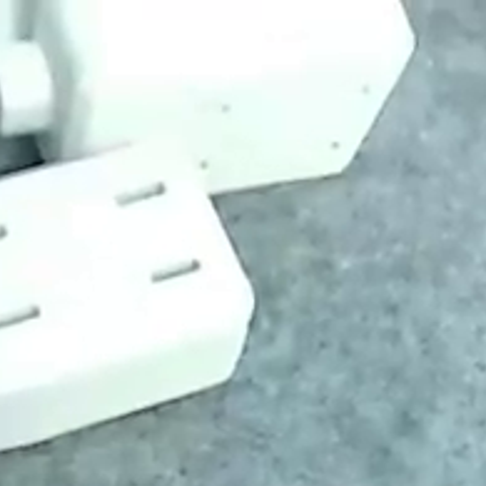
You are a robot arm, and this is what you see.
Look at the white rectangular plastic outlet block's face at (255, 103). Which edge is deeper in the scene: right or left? right
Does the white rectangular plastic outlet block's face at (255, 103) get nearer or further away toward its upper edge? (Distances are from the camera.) nearer
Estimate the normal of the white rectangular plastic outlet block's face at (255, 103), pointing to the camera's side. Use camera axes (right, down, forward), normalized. (0.39, 0.75, -0.53)
